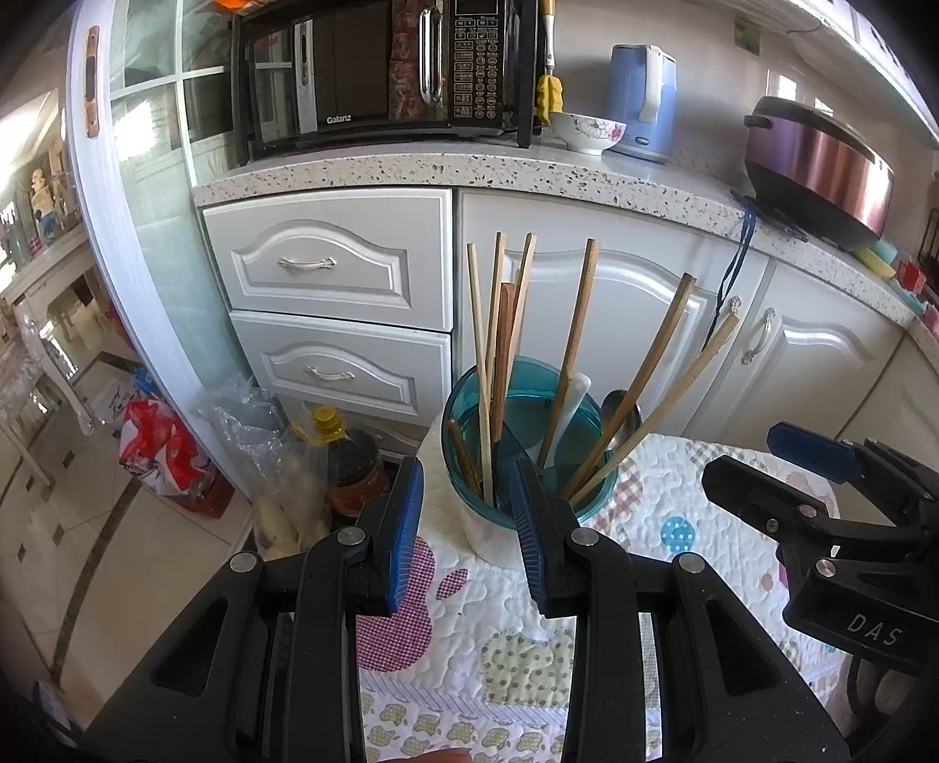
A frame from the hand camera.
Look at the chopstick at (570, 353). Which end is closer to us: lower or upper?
Upper
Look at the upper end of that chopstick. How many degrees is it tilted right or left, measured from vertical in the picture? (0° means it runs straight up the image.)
Right by 14 deg
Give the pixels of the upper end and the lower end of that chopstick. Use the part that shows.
(594, 239) and (539, 466)
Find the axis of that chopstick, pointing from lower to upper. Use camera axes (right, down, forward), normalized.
[0.15, -0.91, -0.38]
